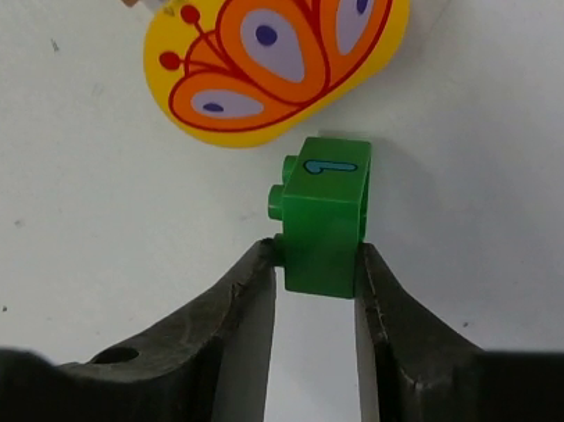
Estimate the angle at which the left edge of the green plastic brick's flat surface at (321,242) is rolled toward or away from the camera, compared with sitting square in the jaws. Away from the camera by 9°.
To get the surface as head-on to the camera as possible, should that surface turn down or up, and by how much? Turn it up by 37°.
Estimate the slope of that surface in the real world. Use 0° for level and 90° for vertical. 7°.
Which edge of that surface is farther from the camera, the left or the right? The left edge.
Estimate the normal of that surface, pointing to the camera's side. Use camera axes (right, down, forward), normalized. (-0.24, 0.55, -0.80)
